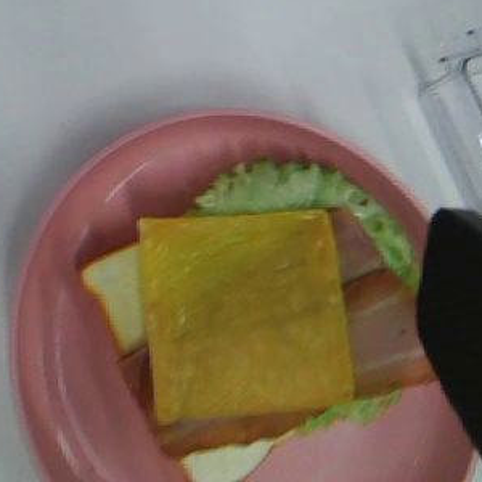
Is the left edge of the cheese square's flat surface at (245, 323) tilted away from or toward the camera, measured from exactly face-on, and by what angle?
20° toward
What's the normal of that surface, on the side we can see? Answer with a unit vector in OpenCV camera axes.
(0.33, -0.12, -0.94)
